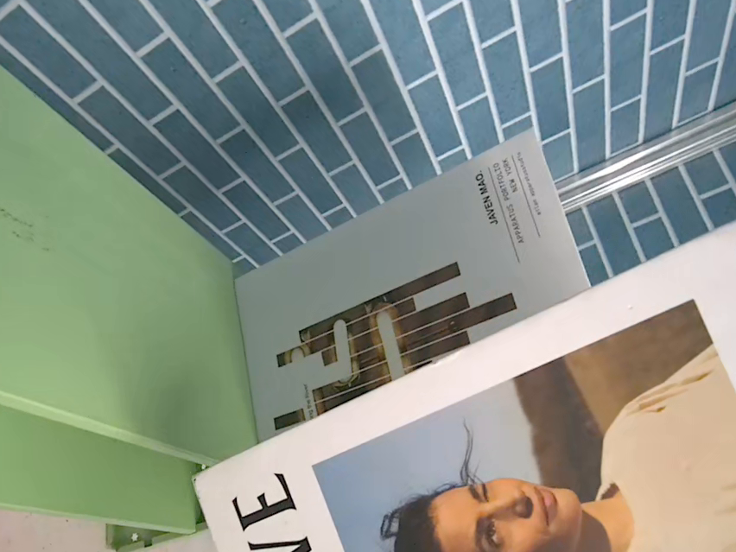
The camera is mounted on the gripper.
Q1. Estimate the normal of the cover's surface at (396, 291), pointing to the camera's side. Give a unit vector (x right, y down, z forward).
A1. (-0.27, -0.38, -0.88)

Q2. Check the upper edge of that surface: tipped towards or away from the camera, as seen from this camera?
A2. away

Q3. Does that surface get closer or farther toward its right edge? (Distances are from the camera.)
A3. closer

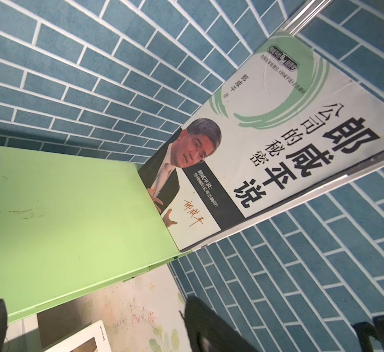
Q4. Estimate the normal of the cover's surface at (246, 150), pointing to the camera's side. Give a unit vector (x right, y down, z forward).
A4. (-0.40, -0.03, -0.92)

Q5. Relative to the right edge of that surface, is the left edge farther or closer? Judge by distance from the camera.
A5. farther

